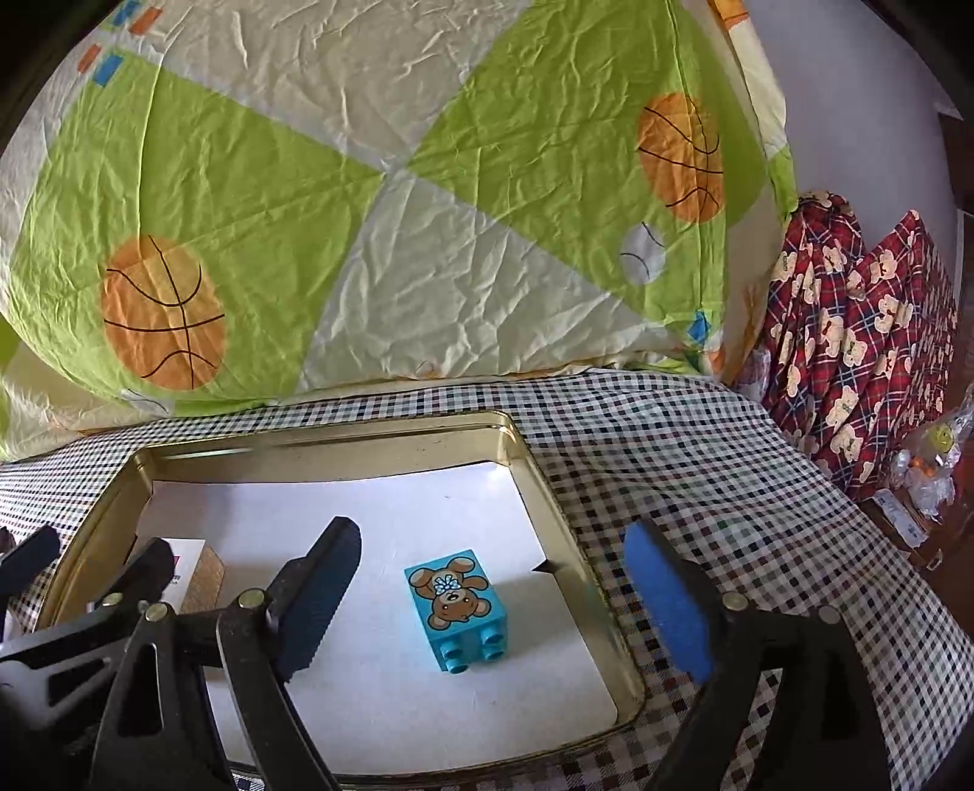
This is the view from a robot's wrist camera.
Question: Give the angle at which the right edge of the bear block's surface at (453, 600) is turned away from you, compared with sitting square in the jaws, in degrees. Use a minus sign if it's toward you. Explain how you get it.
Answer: Normal (right, down, forward): x=-0.05, y=-0.90, z=-0.43
Line between the fingertips: x=1.00, y=0.00, z=-0.01
Result: -3

